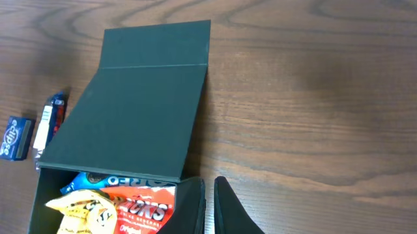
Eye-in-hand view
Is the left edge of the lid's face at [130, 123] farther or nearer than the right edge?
Farther.

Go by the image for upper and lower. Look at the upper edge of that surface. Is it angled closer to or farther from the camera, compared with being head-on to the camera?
Farther.

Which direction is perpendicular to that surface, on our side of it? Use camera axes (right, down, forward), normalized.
[-0.16, -0.59, -0.79]

